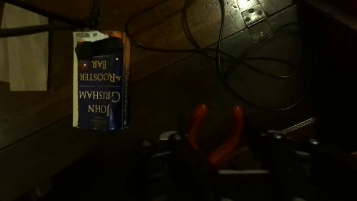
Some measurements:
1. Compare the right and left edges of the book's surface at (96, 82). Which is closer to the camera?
right
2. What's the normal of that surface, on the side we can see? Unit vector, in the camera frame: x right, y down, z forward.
(-0.27, 0.01, -0.96)
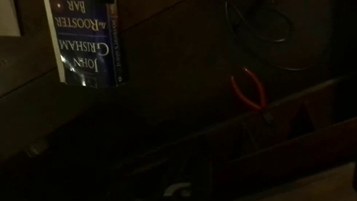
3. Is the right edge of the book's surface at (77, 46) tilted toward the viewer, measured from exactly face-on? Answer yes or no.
yes
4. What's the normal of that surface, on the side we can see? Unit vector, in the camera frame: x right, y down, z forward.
(-0.45, 0.25, -0.86)
